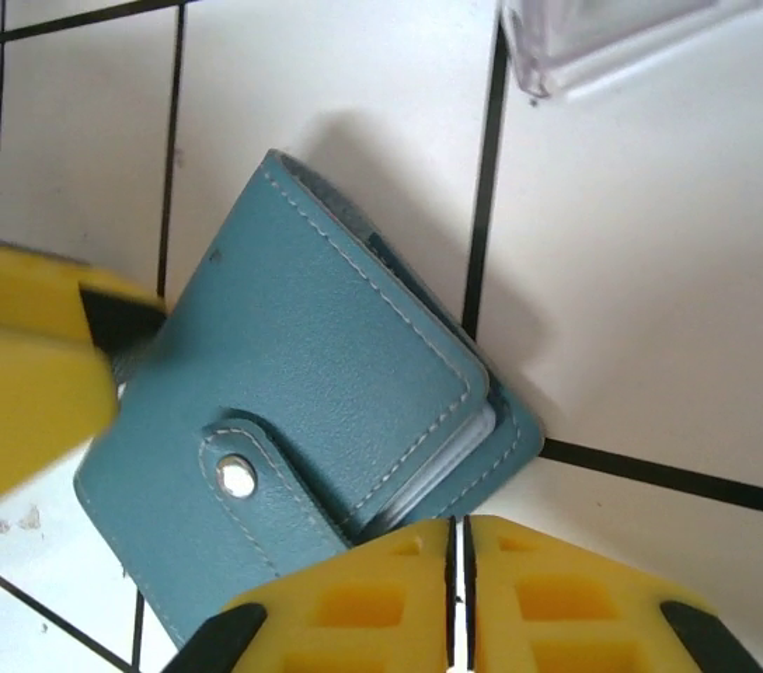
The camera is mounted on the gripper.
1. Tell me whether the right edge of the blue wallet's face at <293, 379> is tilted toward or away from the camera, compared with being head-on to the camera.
Toward the camera.
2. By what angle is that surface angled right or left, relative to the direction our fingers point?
Left by 24°.
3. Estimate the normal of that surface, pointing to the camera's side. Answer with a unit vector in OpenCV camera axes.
x=-0.50, y=0.05, z=-0.87
